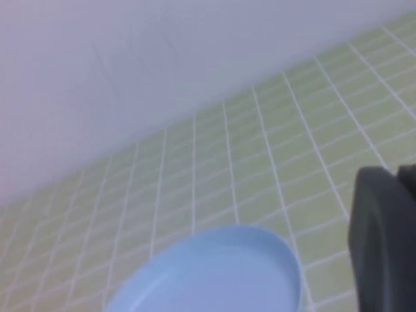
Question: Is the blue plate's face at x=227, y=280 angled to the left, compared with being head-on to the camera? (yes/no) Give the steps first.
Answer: Normal (right, down, forward): [-0.47, -0.74, -0.49]
Result: yes

